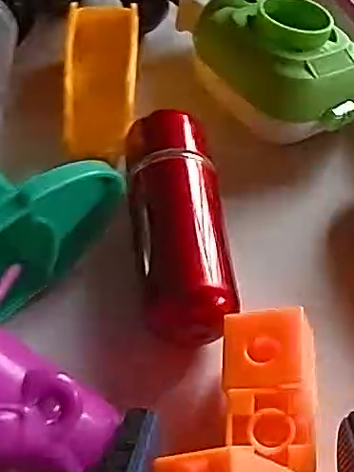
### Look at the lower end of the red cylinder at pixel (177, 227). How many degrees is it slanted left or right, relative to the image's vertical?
Right by 8°

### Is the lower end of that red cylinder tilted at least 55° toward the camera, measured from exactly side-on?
No

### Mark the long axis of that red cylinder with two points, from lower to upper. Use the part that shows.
(194, 345) and (162, 109)

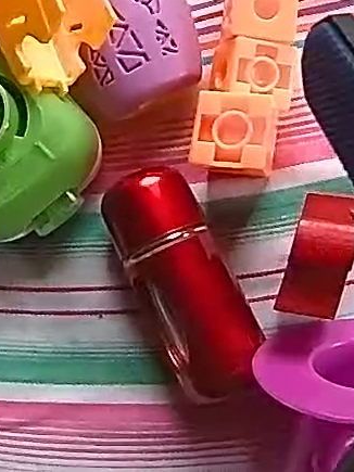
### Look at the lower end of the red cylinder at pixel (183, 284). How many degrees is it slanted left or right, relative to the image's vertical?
Right by 23°

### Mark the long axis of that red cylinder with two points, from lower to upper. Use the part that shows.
(230, 395) and (136, 171)

